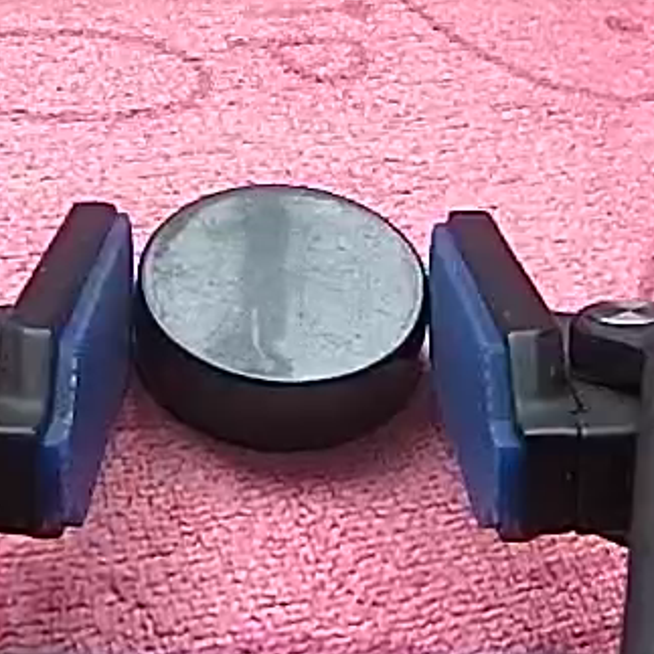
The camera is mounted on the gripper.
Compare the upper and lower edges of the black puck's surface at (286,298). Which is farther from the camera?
Upper.
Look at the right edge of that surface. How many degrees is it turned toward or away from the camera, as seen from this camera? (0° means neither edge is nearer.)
7 degrees away.
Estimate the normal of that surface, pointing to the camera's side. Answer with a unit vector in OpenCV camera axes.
[0.11, -0.61, -0.79]
